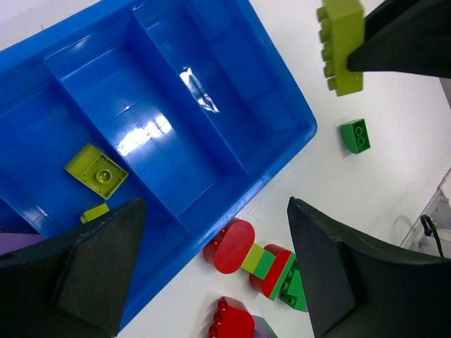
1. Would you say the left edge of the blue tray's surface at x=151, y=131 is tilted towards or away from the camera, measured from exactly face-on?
towards
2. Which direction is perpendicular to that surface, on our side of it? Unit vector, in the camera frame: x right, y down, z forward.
x=0.44, y=0.01, z=-0.90
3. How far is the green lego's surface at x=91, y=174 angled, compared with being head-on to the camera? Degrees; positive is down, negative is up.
4
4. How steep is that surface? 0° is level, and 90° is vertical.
3°
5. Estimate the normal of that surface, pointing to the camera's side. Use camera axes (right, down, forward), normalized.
x=0.48, y=0.05, z=-0.87
